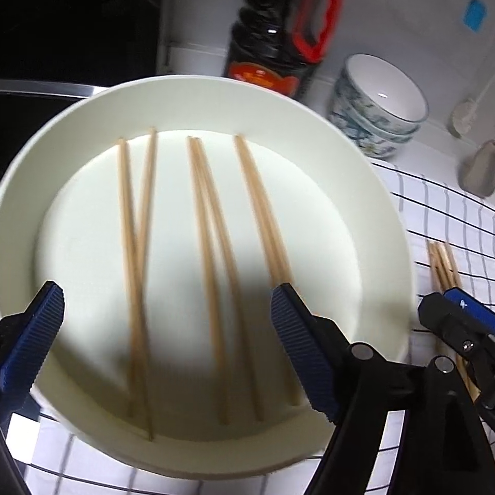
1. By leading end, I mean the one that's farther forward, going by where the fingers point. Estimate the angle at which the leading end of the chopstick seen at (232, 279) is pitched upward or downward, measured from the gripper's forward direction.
43 deg up
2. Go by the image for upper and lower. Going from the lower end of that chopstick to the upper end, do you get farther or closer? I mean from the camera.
farther
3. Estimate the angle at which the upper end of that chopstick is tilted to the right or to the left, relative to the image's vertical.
12 deg left
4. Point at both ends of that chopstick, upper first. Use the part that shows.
(197, 137) and (260, 421)
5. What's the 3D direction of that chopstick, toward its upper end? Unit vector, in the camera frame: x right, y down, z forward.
[-0.24, -0.90, 0.35]
